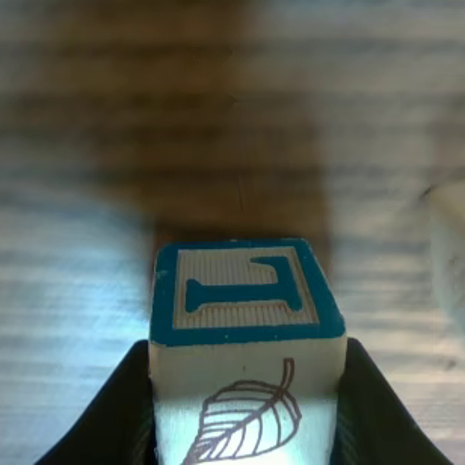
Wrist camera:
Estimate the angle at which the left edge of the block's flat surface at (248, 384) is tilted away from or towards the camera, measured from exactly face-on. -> Towards by 7°.
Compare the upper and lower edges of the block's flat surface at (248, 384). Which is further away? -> Lower.
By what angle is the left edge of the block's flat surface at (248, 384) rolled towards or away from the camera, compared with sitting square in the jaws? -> Towards by 4°.
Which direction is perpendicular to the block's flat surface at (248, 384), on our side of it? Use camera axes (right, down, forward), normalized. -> [0.06, 0.36, -0.93]
